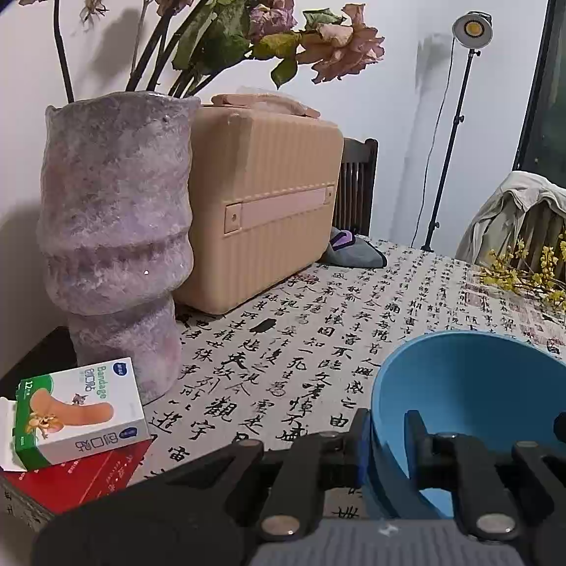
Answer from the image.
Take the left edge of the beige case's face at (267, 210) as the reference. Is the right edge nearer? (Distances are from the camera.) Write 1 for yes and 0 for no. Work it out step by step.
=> Normal (right, down, forward): [0.85, 0.26, -0.47]
Result: 0
